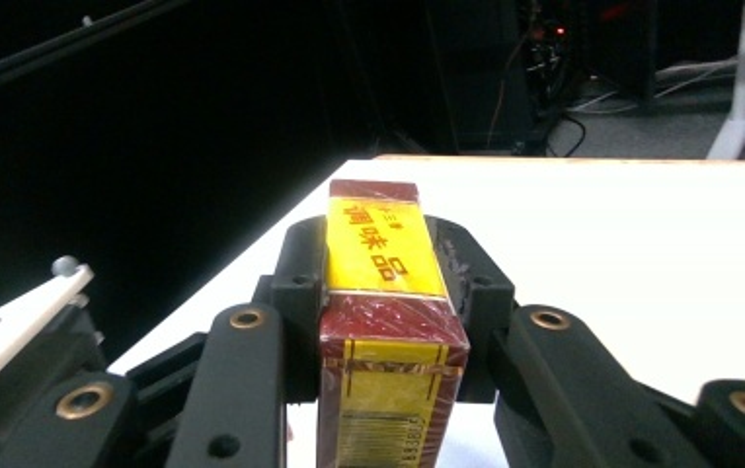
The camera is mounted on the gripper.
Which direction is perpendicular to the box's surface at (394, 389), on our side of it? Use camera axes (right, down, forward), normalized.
(0.11, 0.42, -0.90)
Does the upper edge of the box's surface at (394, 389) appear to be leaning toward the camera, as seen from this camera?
yep
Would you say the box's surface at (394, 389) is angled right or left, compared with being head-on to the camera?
right
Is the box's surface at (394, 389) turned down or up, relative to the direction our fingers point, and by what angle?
down by 7°
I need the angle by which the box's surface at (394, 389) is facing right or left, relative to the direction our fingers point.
right by 1°
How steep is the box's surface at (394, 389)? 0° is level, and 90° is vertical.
83°
